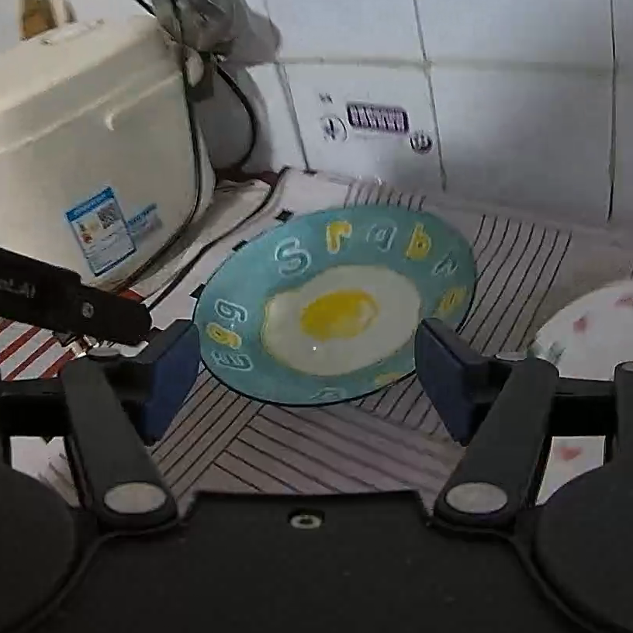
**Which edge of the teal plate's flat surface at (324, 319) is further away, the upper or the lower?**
Upper.

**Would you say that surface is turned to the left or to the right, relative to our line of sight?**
Left.

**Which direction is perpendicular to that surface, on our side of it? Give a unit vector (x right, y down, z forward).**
(-0.22, -0.71, -0.67)

